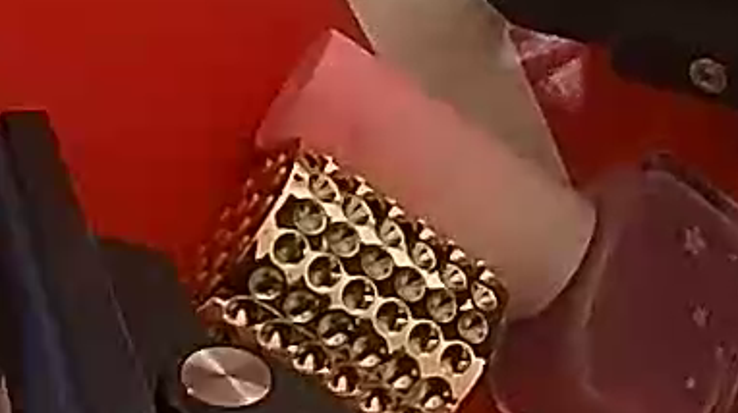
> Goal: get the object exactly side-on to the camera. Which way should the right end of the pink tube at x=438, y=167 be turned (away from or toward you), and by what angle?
turn it toward me by 16°
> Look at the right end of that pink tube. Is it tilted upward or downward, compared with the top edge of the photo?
down
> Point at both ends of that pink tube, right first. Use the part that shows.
x=578, y=268 and x=294, y=66
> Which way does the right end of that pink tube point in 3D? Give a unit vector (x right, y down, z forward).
(0.80, 0.56, 0.24)
